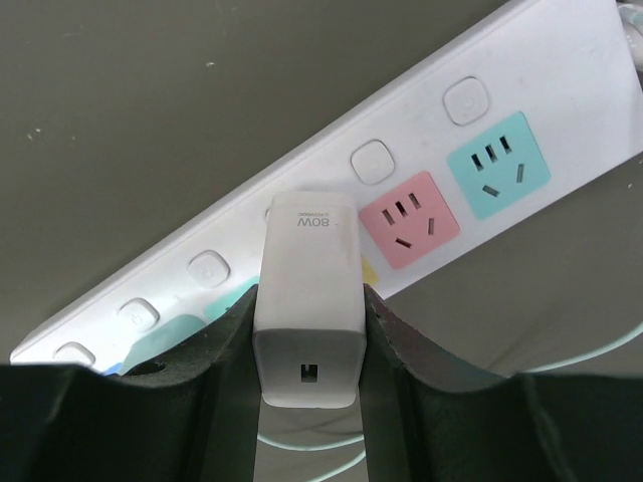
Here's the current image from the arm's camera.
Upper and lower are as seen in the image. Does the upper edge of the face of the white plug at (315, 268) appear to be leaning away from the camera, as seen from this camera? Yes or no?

yes

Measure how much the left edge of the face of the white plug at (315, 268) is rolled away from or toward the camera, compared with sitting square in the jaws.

1 deg toward

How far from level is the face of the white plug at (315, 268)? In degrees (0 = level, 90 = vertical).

65 deg

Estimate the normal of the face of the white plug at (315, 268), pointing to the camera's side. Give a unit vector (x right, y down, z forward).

[0.03, -0.67, -0.74]

